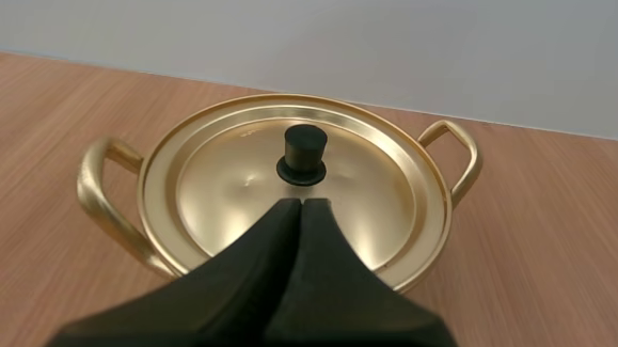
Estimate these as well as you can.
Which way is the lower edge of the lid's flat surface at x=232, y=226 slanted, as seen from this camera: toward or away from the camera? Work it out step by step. Normal (right, down, forward): x=0.13, y=-0.77, z=-0.63
Result: Toward the camera
